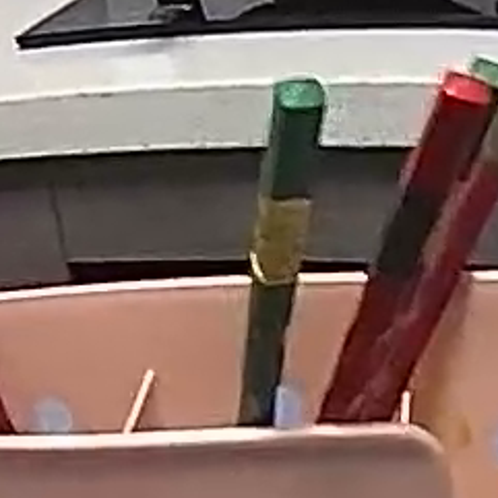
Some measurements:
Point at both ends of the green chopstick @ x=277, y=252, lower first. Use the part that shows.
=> x=254, y=427 and x=303, y=78
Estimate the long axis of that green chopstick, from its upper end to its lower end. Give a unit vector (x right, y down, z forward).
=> [-0.07, 0.69, 0.72]
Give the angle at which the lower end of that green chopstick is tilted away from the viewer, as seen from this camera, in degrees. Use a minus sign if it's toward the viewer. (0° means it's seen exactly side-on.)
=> 48
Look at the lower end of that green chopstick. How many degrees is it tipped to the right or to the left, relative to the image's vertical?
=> 8 degrees left
